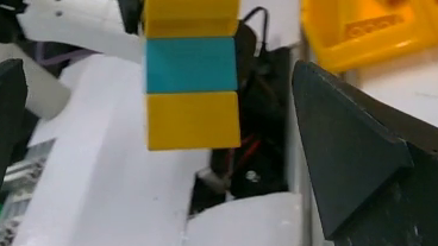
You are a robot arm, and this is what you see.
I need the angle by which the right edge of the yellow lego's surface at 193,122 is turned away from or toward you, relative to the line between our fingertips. 5 degrees away from me
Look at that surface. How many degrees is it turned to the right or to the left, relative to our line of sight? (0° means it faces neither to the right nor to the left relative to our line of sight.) 7 degrees to the right
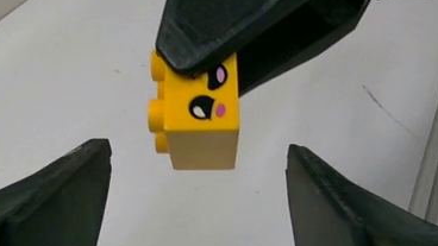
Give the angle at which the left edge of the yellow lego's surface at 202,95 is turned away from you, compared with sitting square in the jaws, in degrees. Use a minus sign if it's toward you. 2
